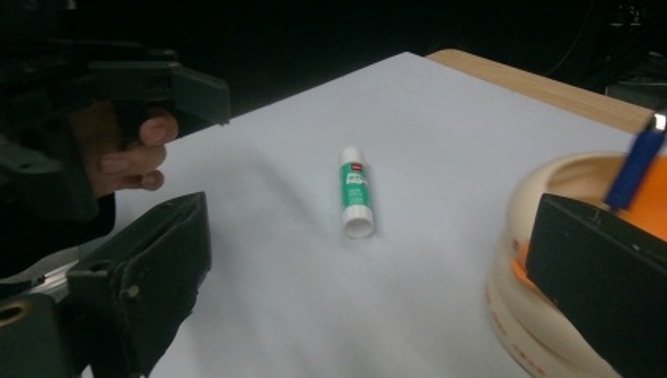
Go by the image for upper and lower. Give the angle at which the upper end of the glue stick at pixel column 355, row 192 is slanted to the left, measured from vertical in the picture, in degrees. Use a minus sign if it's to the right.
5
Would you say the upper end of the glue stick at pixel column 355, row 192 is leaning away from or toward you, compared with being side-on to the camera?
away from me
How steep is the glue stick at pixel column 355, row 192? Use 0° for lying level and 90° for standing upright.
2°
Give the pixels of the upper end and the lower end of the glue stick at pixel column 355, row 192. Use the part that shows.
column 351, row 146 and column 359, row 237
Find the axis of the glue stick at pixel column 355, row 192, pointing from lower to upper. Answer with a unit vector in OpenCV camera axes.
[-0.02, -0.70, 0.72]
